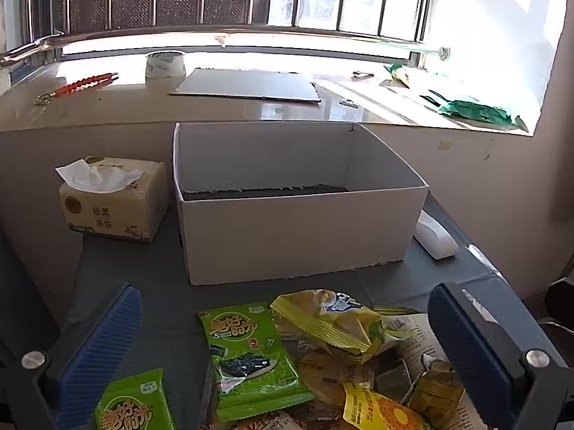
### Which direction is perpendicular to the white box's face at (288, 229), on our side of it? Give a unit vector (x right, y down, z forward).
(0.24, 0.61, -0.76)

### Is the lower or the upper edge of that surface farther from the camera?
lower

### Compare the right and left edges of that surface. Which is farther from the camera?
right

